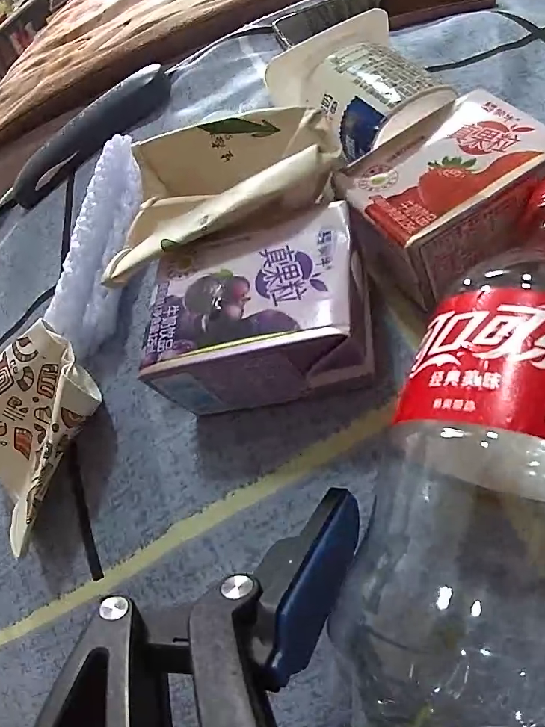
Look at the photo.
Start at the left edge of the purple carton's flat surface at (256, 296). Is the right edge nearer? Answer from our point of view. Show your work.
Normal (right, down, forward): (-0.39, -0.45, -0.80)
Result: yes

